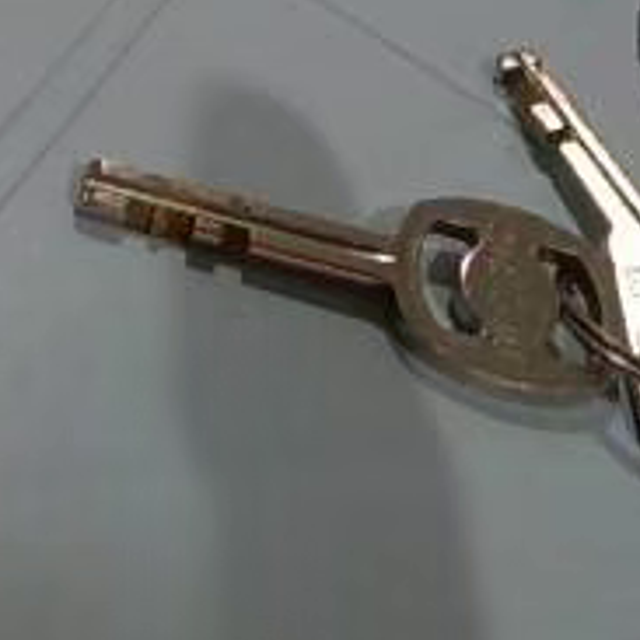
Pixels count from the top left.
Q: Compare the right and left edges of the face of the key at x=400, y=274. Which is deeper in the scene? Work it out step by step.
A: Normal (right, down, forward): x=0.31, y=-0.48, z=-0.82
Result: Right.
